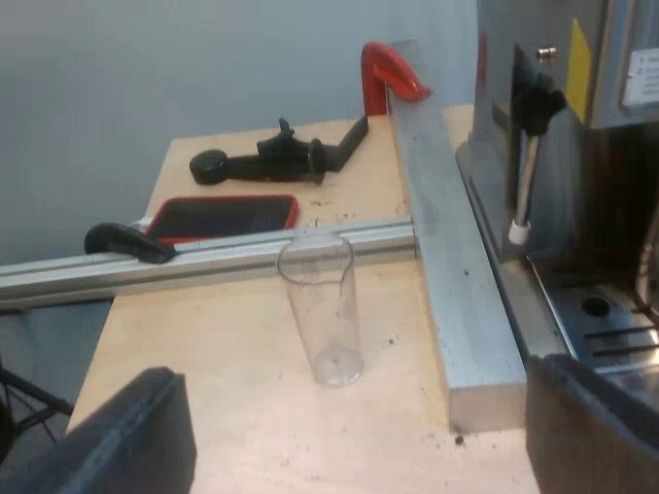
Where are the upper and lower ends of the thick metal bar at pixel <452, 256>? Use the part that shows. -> <406, 85> and <500, 430>
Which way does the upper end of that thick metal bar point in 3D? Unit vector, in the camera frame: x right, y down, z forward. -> [-0.03, -0.64, 0.77]
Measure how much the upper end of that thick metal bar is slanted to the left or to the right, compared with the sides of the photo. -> 15 degrees left
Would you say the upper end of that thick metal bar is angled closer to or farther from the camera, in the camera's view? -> farther
